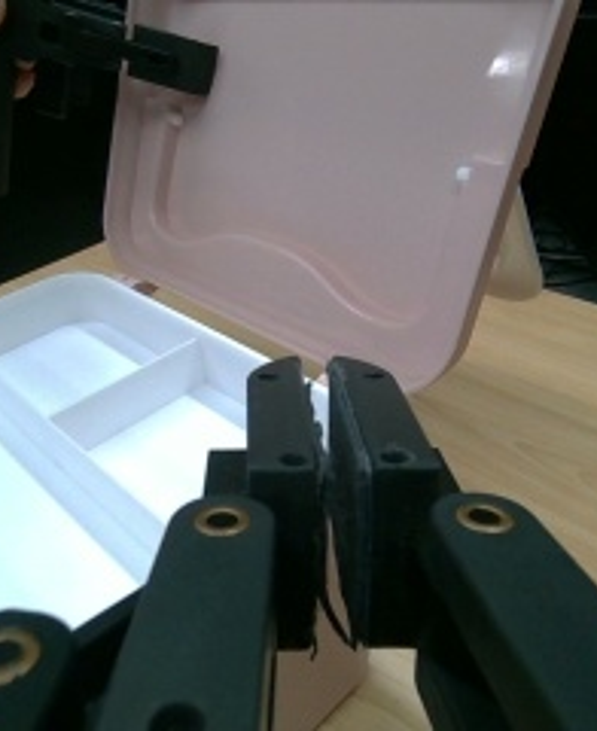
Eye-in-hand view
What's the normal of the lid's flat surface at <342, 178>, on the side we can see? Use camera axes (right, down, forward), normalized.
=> x=-0.66, y=0.10, z=-0.75
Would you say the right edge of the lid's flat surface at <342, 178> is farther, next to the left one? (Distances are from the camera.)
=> No
